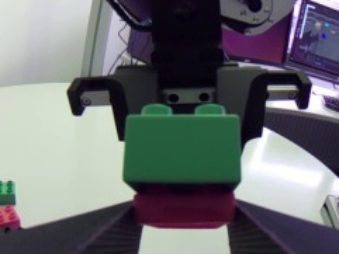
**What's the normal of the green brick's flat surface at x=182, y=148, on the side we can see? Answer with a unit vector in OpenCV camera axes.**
[-0.08, -0.22, -0.97]

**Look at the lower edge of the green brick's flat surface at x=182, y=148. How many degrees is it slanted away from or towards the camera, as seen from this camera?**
towards by 9°

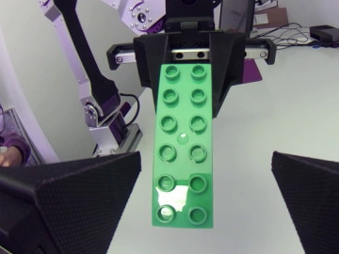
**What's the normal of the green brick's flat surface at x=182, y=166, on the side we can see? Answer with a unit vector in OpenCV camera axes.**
[-0.18, -0.31, -0.93]

